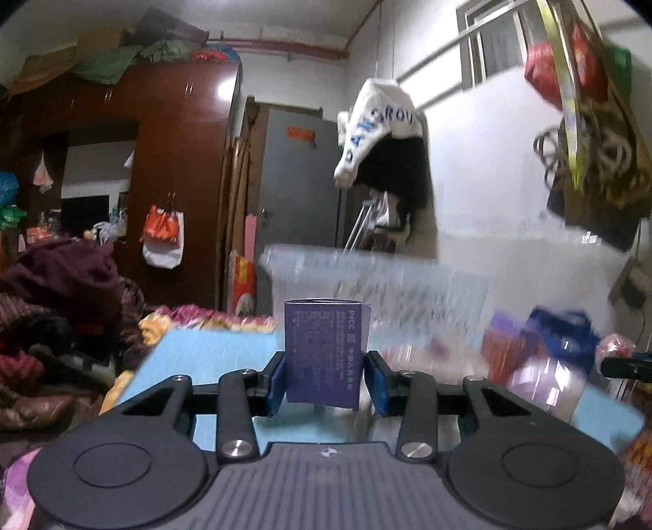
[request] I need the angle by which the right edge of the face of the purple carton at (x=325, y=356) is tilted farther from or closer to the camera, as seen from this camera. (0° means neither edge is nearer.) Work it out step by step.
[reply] Normal (right, down, forward): [-0.12, -0.08, -0.99]
Result: 7° closer to the camera.
